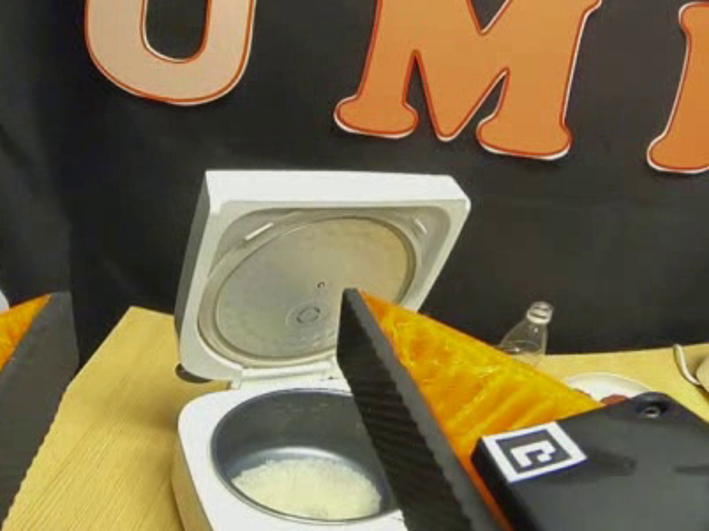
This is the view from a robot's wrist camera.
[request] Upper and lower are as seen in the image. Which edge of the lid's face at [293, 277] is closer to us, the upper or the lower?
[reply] the upper edge
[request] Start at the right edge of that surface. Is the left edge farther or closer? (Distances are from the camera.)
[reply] closer
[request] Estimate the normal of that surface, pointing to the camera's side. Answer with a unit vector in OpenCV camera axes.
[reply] (0.47, 0.59, -0.66)
